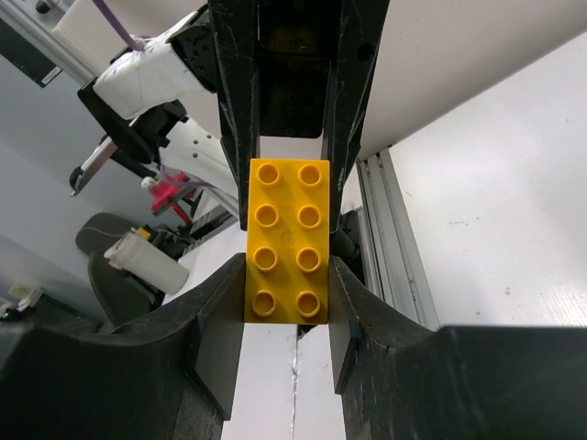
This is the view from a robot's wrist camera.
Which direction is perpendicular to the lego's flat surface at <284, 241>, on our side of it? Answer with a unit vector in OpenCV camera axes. [-0.03, -0.17, -0.99]
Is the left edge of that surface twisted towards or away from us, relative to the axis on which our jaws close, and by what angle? 0 deg
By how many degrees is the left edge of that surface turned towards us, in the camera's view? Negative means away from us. -3
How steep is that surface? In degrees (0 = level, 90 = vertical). 53 deg
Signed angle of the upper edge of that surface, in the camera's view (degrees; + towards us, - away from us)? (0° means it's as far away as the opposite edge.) -6
